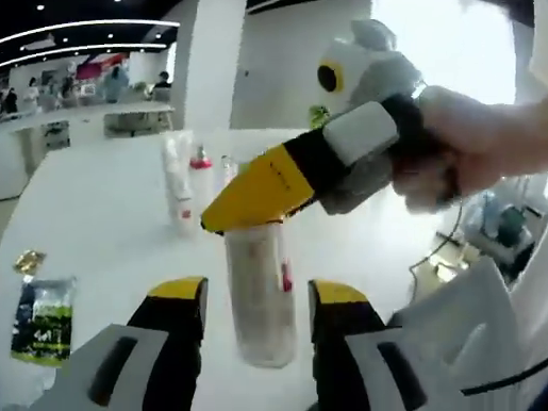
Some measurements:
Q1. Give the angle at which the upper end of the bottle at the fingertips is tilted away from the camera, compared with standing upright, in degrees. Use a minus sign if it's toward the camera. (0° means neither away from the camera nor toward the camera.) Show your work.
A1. Ends: upper 254,225; lower 272,368
Axis, lower to upper (right, down, forward): (-0.11, -0.99, 0.00)
Up: (0.14, -0.86, -0.48)
Result: 28

